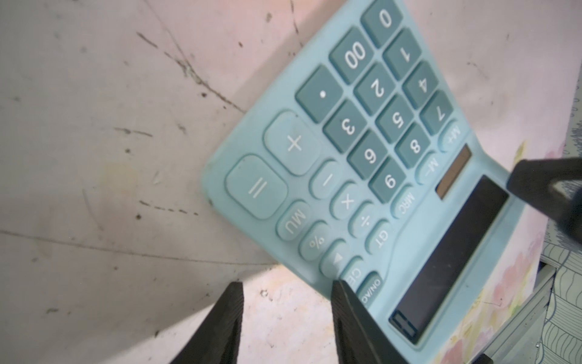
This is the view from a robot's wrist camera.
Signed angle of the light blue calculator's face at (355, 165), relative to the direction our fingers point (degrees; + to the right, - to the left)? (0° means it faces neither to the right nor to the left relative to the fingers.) 19
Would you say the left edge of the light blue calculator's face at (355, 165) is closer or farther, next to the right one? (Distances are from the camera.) Closer.
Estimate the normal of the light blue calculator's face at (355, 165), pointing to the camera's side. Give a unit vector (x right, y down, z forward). [0.33, 0.15, -0.93]
